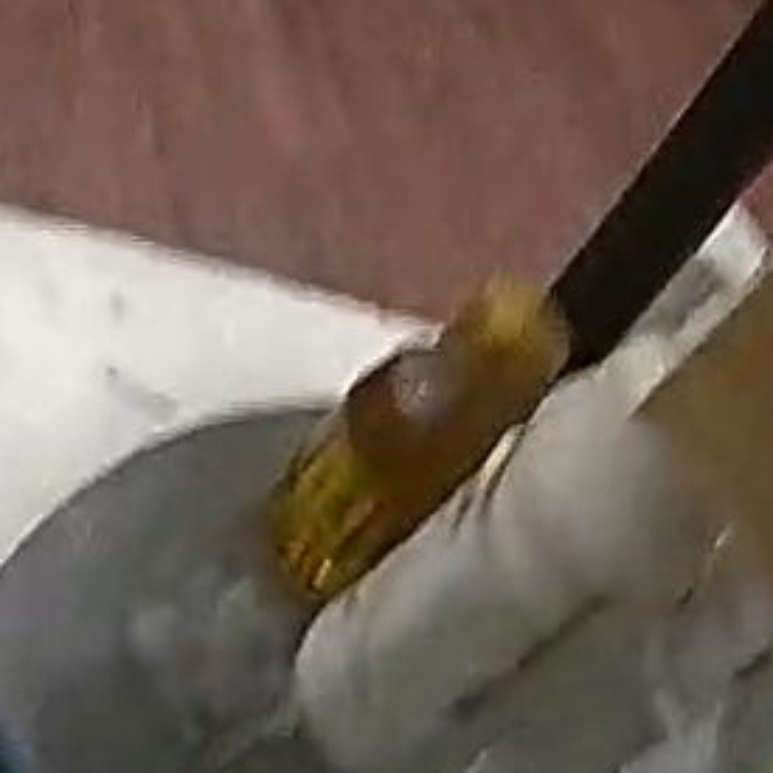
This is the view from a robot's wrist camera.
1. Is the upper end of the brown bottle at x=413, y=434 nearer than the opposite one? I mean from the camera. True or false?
true
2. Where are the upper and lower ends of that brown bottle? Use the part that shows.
x=547, y=296 and x=275, y=570
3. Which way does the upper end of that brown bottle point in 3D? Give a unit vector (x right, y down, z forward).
(0.63, -0.62, -0.47)
